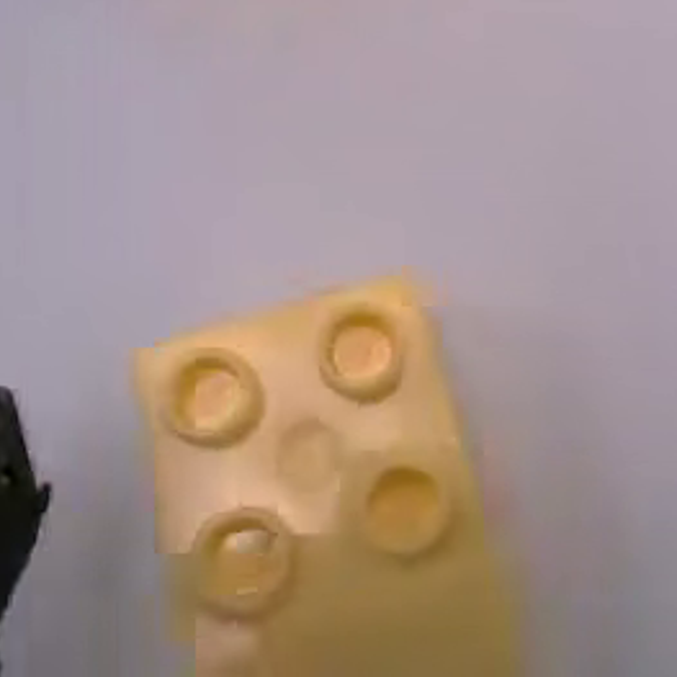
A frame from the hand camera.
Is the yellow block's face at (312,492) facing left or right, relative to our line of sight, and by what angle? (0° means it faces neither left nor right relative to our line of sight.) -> left by 1°
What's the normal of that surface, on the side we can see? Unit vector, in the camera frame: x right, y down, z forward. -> x=0.00, y=-0.13, z=-0.99
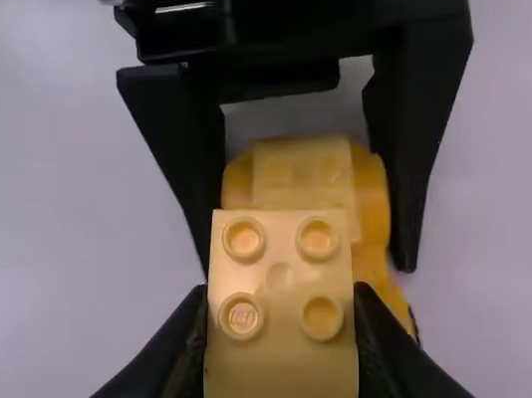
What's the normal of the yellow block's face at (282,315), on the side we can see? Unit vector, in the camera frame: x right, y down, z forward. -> x=-0.04, y=-0.24, z=-0.97
